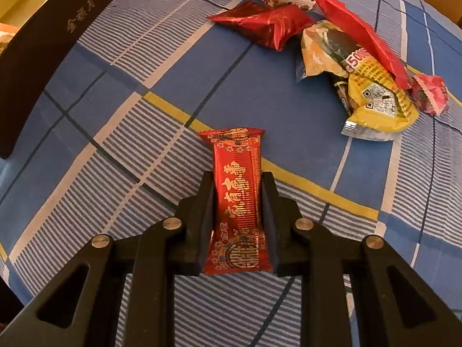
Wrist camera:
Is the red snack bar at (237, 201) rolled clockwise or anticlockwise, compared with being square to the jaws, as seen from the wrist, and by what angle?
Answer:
1° anticlockwise.
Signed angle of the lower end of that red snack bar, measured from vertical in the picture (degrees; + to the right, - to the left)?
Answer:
1
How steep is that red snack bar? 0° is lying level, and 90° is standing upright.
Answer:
8°.
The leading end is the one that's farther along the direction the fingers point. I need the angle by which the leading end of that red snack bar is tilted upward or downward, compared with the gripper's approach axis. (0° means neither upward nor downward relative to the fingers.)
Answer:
53° upward.
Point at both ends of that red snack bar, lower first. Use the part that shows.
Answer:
(238, 274) and (236, 128)
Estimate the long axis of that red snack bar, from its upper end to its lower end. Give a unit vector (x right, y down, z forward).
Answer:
(0.00, 0.99, -0.14)
